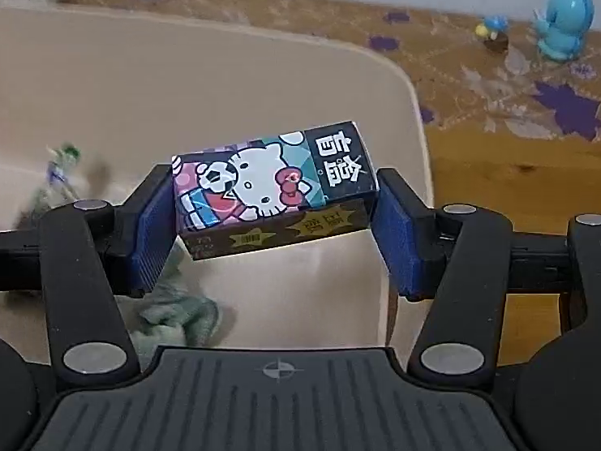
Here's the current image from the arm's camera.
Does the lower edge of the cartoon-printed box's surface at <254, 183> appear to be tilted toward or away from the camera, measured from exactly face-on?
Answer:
Toward
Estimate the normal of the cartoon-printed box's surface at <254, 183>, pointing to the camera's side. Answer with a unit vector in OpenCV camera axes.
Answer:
x=-0.04, y=-0.35, z=-0.94
